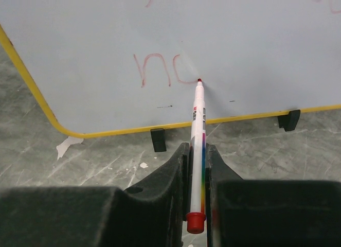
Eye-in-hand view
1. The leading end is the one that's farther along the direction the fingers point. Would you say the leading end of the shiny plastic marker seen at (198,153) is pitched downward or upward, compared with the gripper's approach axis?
Downward
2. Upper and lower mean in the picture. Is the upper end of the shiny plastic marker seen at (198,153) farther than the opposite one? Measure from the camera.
Yep
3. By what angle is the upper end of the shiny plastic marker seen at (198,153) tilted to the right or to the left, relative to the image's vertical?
1 degree to the right
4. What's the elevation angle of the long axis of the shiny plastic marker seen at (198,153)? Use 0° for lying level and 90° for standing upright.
40 degrees
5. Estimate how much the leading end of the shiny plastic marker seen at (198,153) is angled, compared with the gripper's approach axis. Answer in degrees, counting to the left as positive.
1
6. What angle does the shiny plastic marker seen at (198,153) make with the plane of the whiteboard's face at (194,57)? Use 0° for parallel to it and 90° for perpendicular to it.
80 degrees
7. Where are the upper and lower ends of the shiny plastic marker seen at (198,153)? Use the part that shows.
(199,78) and (197,233)
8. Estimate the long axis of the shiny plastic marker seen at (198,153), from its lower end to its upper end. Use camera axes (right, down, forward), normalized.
x=0.11, y=-0.65, z=0.75
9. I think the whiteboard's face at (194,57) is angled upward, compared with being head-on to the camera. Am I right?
Nope
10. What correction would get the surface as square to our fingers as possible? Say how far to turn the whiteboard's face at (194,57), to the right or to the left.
Turn it 11 degrees to the left
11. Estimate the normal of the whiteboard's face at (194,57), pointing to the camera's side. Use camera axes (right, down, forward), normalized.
x=0.06, y=0.68, z=-0.73
